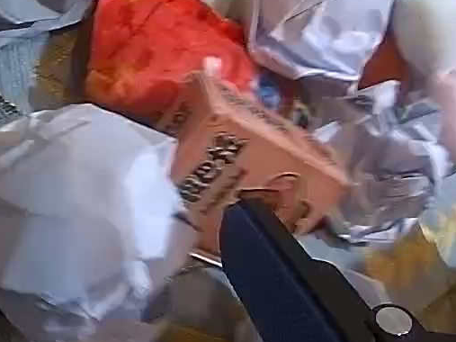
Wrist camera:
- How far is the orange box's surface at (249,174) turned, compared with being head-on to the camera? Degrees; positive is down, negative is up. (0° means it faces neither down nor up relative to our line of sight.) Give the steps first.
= Normal (right, down, forward): [0.25, 0.60, -0.76]
Result: 39
